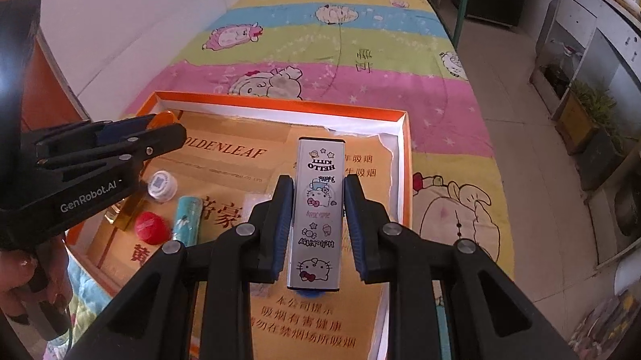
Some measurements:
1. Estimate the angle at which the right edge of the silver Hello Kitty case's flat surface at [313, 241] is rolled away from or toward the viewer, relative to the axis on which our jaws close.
0 degrees.
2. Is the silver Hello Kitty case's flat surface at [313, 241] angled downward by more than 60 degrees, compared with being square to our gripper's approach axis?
No.
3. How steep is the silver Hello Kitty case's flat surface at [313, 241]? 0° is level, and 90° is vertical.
17 degrees.
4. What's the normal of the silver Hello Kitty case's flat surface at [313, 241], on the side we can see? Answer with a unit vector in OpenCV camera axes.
x=0.01, y=-0.23, z=-0.97
